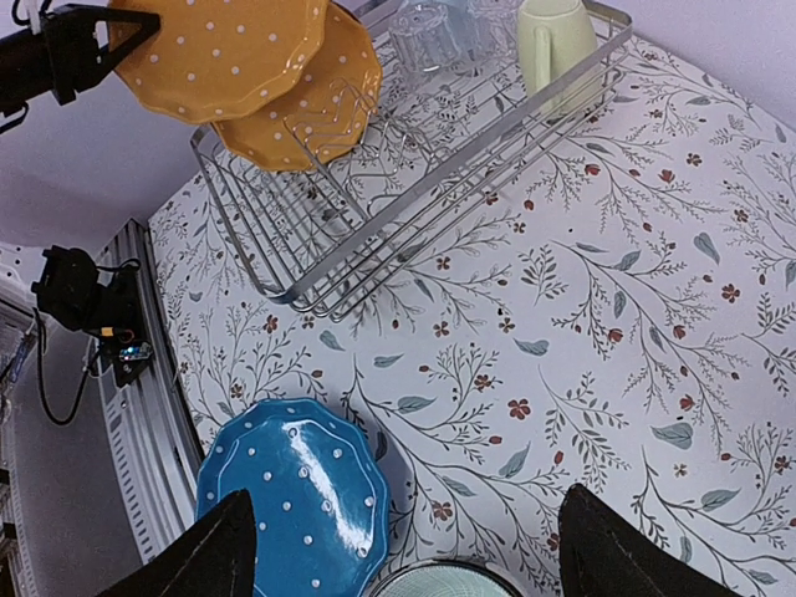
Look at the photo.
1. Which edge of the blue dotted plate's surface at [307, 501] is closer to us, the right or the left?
the right edge
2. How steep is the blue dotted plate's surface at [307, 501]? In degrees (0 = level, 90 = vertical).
1°
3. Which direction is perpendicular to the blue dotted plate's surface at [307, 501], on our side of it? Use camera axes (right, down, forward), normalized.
[-0.34, -0.40, -0.85]
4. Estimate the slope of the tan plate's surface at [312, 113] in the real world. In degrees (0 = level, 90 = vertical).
68°
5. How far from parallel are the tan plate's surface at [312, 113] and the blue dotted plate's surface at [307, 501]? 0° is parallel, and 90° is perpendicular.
67°
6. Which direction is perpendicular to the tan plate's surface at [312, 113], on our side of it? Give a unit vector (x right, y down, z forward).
[0.32, 0.49, -0.81]
